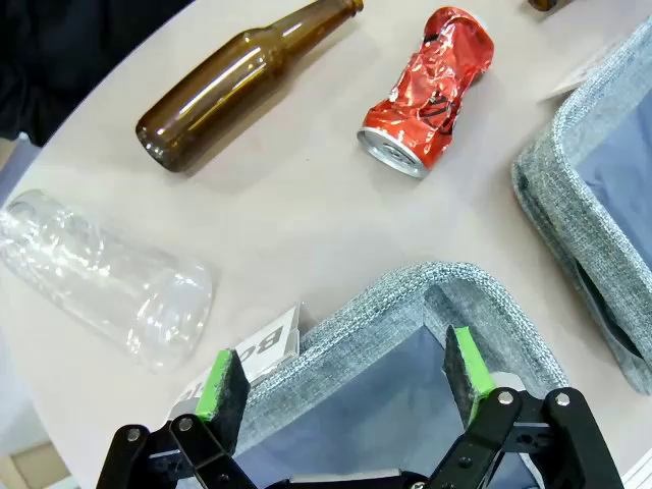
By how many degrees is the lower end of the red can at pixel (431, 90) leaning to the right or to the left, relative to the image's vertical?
29° to the left

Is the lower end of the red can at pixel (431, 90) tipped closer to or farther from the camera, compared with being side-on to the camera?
Closer to the camera

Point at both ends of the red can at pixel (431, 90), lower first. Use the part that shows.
(389, 165) and (472, 16)

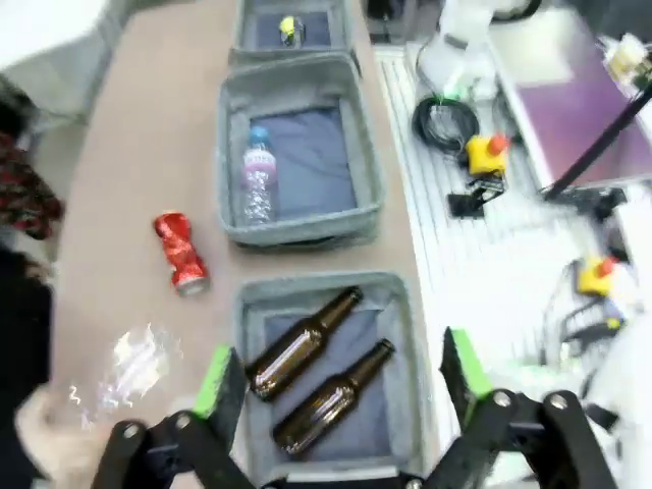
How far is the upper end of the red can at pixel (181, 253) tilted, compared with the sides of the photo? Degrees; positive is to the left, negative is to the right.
18

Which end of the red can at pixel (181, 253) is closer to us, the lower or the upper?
The lower end

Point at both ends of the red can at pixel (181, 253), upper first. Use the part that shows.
(168, 212) and (195, 293)

